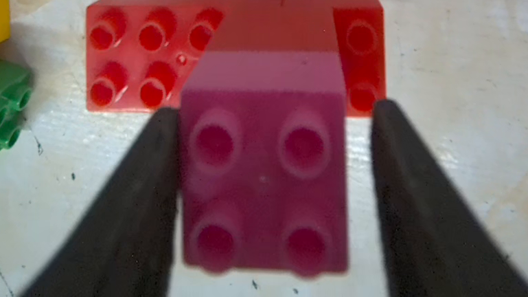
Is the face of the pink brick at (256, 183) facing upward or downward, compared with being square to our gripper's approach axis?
up

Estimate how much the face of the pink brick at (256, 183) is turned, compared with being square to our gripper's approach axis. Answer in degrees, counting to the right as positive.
-4

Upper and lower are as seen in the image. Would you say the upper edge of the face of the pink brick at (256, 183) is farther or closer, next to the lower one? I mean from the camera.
closer

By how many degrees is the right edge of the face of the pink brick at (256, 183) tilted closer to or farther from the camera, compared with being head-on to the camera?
closer by 7 deg

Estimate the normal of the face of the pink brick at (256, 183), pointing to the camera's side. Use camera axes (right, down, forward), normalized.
[-0.09, 0.42, -0.90]

